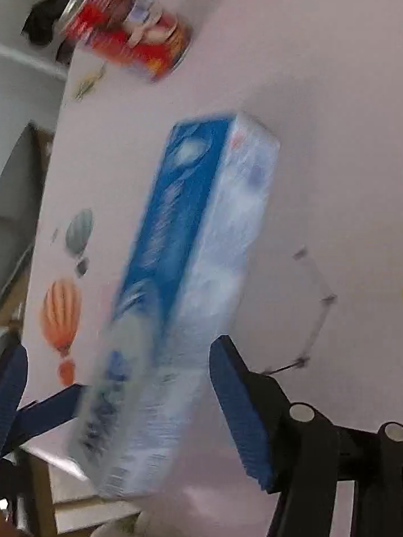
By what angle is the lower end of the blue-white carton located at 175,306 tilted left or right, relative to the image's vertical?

left by 20 deg

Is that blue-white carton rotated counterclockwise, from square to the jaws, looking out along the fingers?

nope

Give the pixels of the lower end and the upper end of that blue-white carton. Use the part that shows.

99,494 and 235,112

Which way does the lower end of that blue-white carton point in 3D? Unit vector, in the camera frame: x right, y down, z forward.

[-0.32, 0.95, 0.00]

